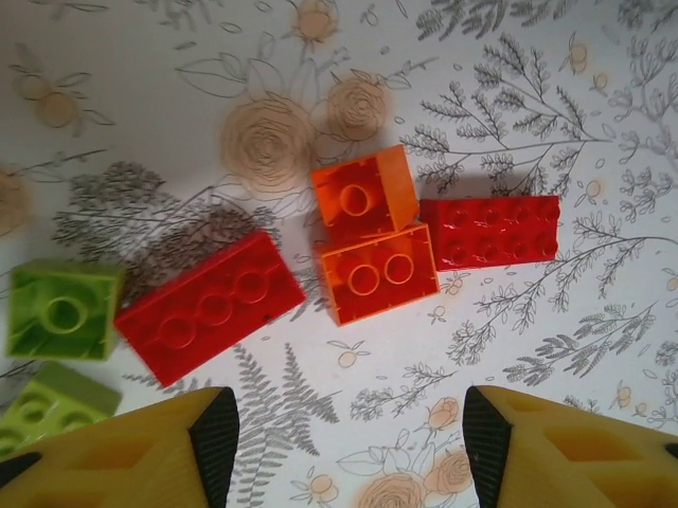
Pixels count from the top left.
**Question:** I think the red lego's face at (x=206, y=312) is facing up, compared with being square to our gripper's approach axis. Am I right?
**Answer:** Yes

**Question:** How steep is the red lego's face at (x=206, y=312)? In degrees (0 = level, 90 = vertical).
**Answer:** 1°

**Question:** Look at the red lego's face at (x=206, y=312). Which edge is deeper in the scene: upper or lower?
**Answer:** The lower edge

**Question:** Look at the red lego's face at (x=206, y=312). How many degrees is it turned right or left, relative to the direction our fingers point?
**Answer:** Right by 17°

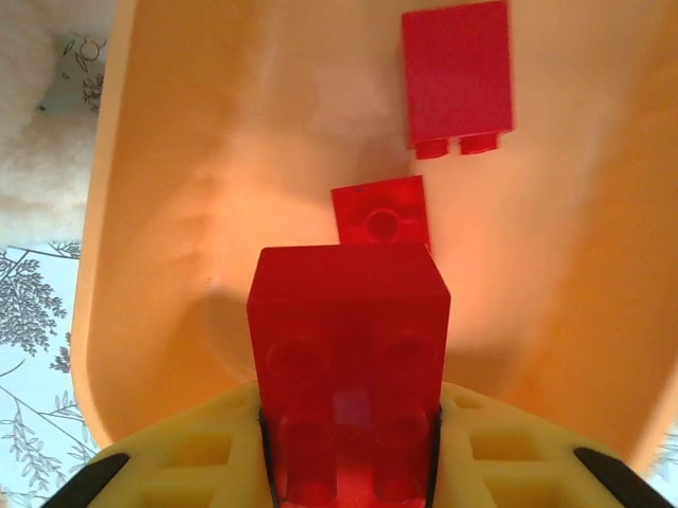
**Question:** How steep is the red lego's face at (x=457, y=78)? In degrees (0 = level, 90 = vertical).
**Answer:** 1°

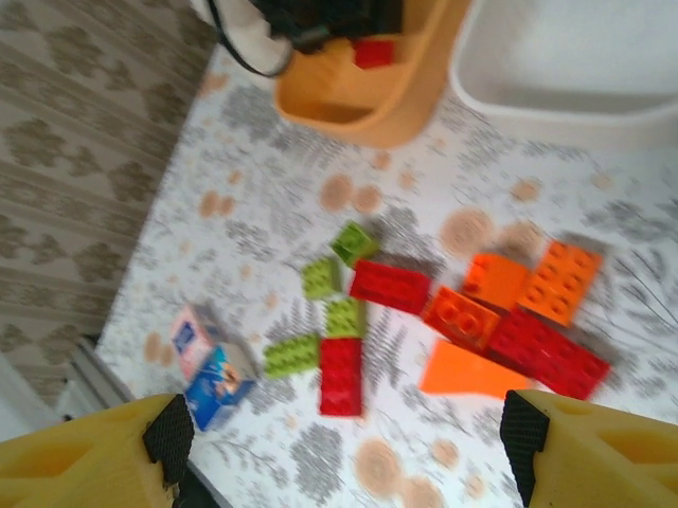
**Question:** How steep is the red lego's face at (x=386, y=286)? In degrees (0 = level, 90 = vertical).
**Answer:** 3°

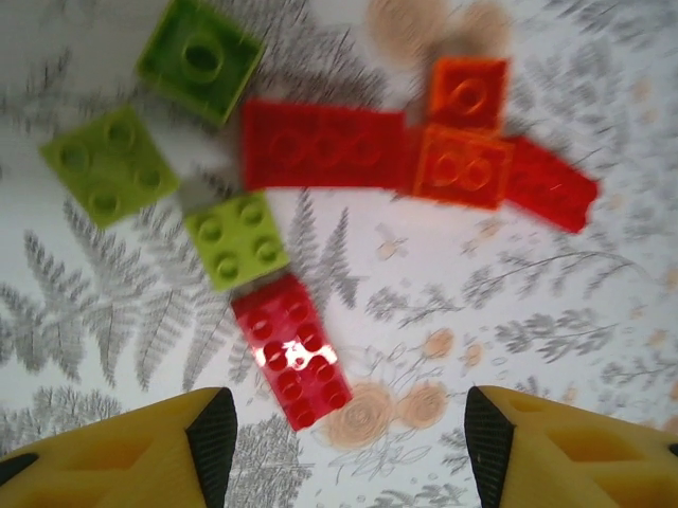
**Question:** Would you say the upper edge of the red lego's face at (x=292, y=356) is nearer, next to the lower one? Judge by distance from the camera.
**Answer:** Yes

